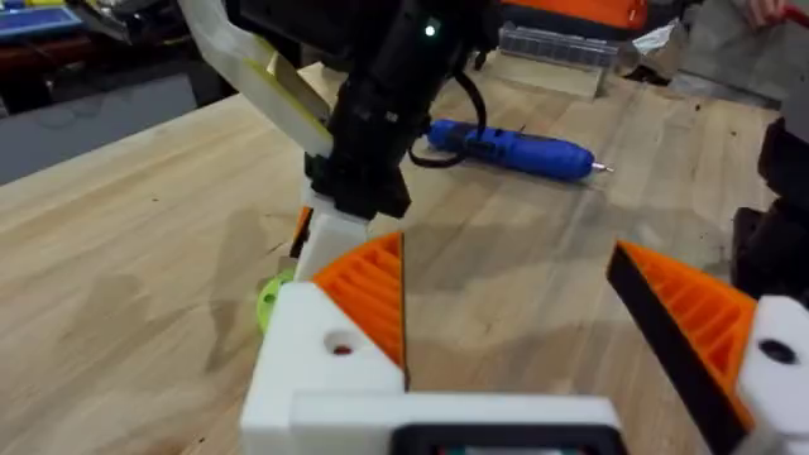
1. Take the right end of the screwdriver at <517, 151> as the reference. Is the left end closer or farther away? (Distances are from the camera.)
farther away
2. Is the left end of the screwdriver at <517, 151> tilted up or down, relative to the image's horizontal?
up
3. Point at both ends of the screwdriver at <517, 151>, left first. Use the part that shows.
<429, 131> and <611, 172>
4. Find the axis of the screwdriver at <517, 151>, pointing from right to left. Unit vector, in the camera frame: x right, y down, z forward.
x=-0.90, y=-0.28, z=0.34
